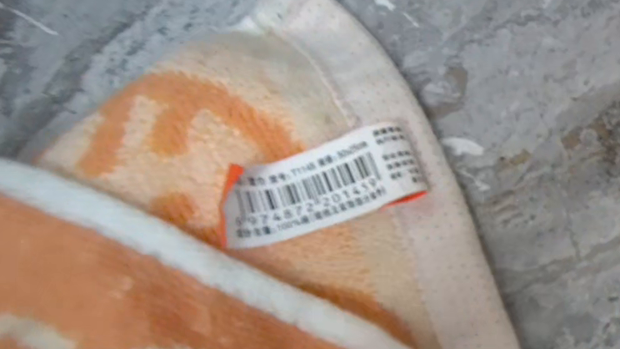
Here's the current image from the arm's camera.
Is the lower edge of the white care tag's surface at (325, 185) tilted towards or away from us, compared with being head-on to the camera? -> towards
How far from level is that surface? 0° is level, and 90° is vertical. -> 18°
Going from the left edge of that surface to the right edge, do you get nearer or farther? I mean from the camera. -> nearer
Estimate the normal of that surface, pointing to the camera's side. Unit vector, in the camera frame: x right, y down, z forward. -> [-0.35, -0.30, -0.89]
